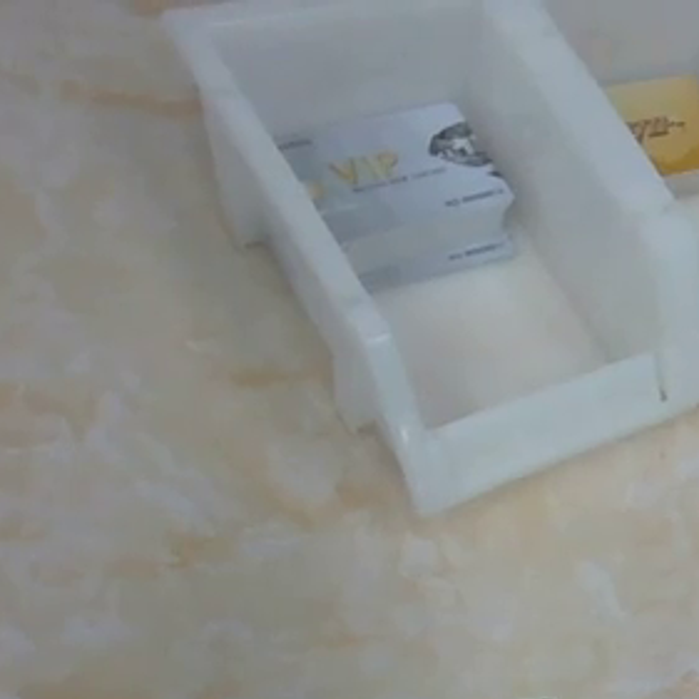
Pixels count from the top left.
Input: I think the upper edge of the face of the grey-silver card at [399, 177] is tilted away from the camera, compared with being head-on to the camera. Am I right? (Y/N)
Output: Y
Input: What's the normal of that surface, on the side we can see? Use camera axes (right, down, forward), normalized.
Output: x=0.01, y=-0.47, z=-0.88
